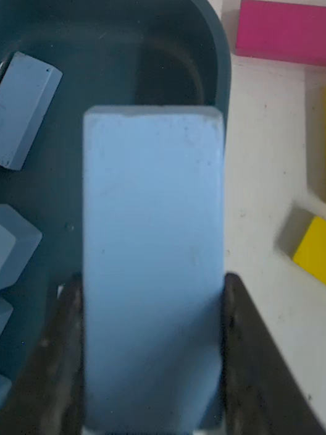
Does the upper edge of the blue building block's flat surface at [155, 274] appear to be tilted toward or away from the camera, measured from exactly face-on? Toward the camera.
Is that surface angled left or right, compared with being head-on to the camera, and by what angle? 1 degree right.
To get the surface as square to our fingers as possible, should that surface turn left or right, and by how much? Turn it 1 degree left.
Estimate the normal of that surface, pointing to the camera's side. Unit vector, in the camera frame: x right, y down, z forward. x=0.03, y=0.27, z=-0.96
